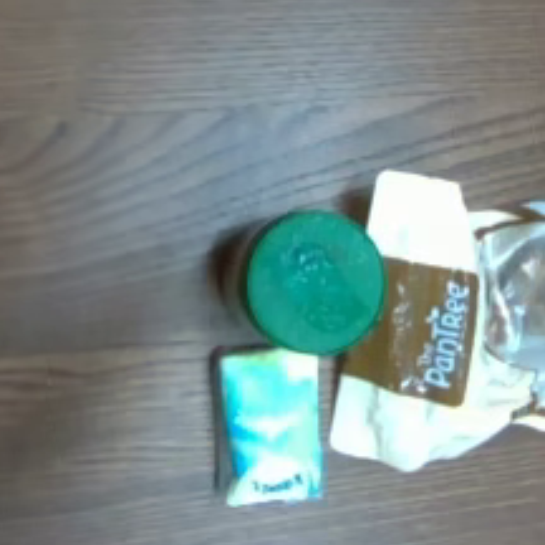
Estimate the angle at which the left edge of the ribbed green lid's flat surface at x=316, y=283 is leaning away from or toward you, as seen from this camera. 12° toward me
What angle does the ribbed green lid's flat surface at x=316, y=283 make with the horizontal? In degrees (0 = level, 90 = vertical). 2°
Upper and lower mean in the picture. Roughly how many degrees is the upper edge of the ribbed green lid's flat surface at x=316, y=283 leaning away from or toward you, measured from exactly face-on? 1° toward me
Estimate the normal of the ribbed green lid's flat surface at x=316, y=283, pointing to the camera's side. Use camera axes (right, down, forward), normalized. (0.16, 0.00, -0.99)
